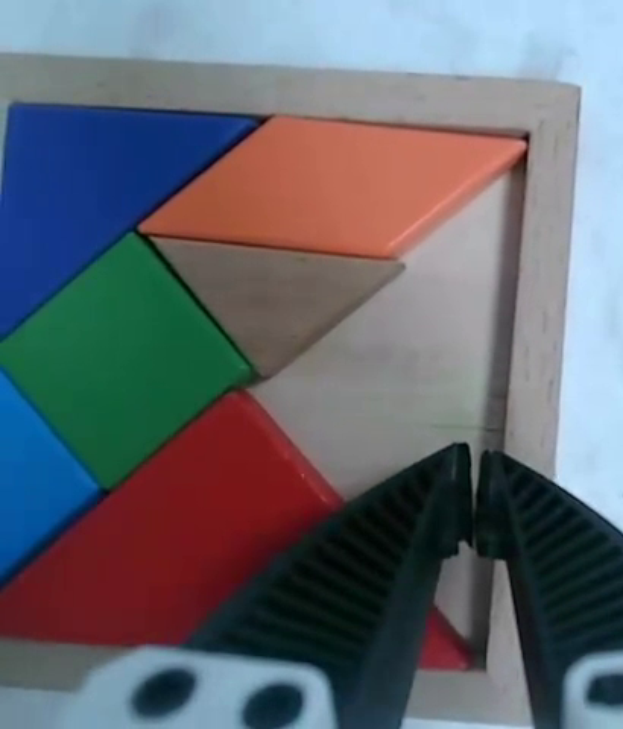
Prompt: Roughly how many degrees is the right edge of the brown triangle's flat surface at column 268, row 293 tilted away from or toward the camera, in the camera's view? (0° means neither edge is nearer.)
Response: toward by 17 degrees

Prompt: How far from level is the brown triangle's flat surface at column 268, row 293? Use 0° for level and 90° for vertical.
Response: 3 degrees

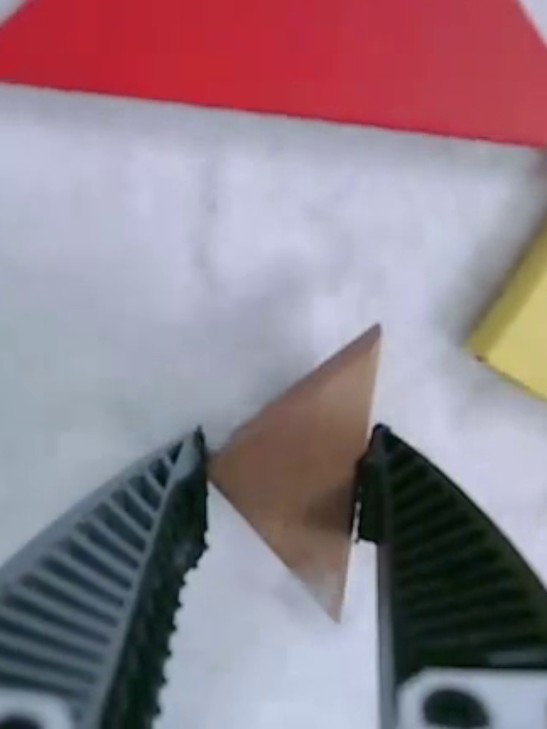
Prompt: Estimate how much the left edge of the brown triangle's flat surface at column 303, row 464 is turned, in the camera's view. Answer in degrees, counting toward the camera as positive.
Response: 6

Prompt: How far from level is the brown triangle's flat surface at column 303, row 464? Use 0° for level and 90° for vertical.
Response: 4 degrees

